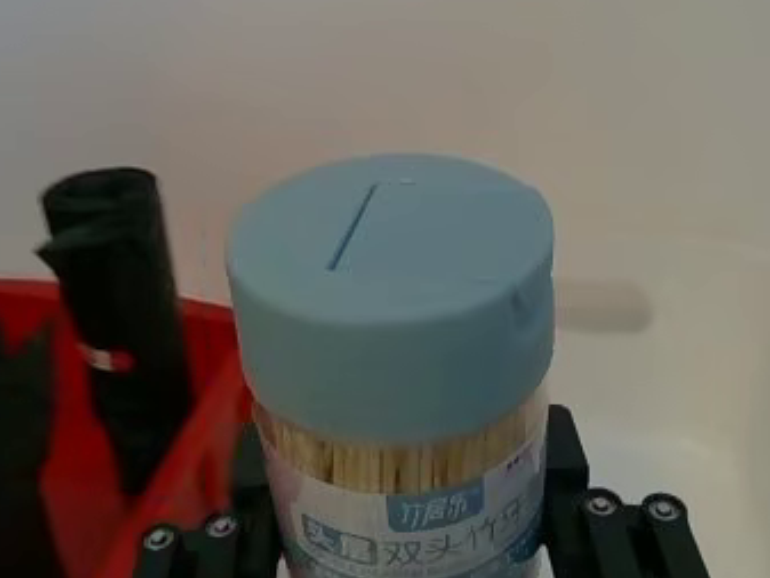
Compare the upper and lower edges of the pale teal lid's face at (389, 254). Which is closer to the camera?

lower

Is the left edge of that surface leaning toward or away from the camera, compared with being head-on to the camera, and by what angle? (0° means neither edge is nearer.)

away by 6 deg

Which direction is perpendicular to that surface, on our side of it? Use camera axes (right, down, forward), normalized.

(-0.06, -0.83, -0.55)

